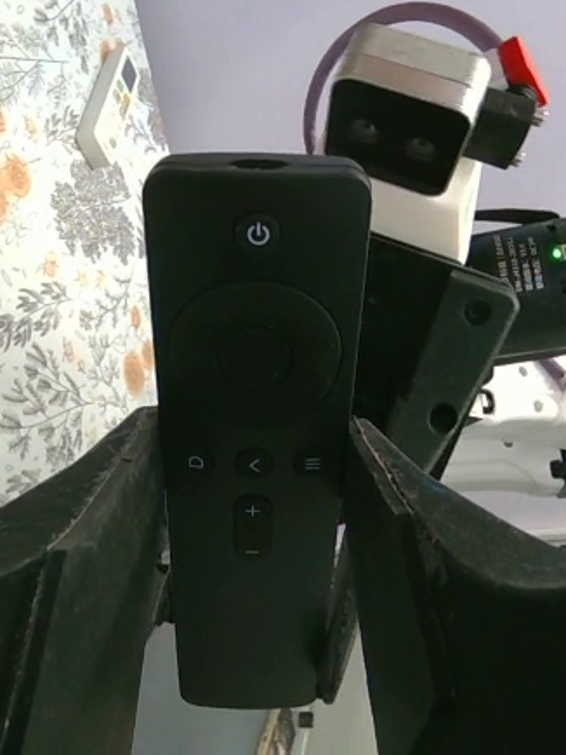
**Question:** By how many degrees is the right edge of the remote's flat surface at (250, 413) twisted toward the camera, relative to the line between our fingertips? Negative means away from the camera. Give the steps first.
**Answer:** Normal (right, down, forward): x=0.06, y=0.53, z=-0.85
Line between the fingertips: x=1.00, y=0.00, z=0.03
Result: -2

